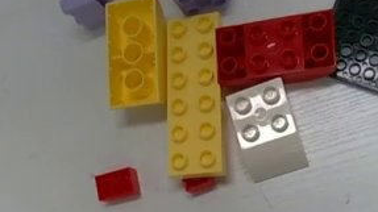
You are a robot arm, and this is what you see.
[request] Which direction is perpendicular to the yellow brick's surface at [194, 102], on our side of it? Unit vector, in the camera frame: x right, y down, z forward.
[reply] (-0.23, -0.33, -0.92)
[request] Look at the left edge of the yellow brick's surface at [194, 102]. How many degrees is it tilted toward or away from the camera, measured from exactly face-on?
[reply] away by 14°
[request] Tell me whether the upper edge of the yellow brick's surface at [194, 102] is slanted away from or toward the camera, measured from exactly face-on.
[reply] away
